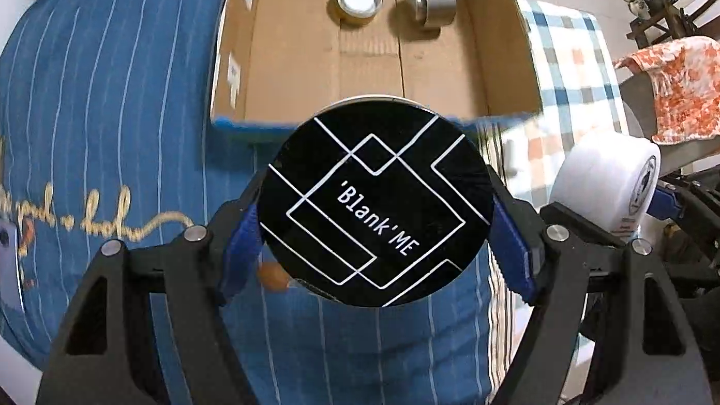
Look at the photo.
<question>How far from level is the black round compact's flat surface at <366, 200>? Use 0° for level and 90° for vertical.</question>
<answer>22 degrees</answer>
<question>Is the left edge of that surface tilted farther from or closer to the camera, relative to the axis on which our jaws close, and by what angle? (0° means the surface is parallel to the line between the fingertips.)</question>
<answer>3 degrees closer</answer>
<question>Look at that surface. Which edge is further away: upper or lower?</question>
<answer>Lower</answer>
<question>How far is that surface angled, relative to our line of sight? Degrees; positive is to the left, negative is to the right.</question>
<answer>-3</answer>
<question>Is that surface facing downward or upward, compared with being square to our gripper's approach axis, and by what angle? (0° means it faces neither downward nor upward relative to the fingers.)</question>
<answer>14 degrees up</answer>
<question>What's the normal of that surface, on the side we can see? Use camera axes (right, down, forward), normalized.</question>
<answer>(0.03, 0.38, -0.92)</answer>
